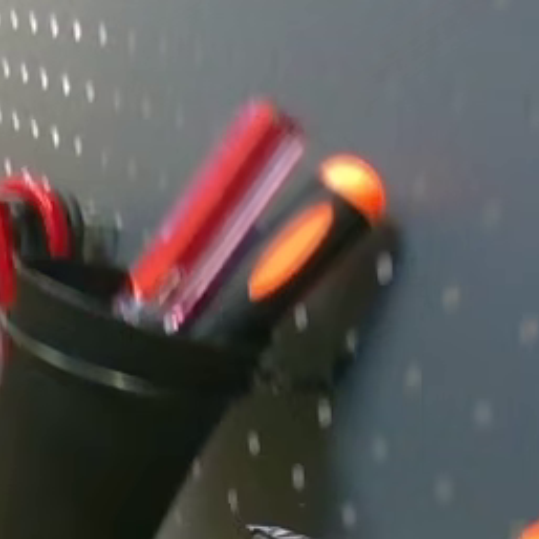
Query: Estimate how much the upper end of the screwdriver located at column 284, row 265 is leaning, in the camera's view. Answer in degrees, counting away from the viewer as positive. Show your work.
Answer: Ends: upper column 373, row 168; lower column 205, row 352
Axis, lower to upper (right, down, forward): (0.66, -0.75, 0.04)
Result: 3
